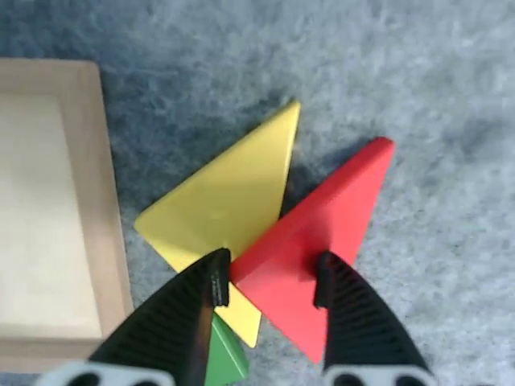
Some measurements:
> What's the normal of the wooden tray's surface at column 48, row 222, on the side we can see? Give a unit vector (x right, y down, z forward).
[-0.09, 0.40, -0.91]
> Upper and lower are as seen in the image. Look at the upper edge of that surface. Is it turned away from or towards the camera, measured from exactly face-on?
towards
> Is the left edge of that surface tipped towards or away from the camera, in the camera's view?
away
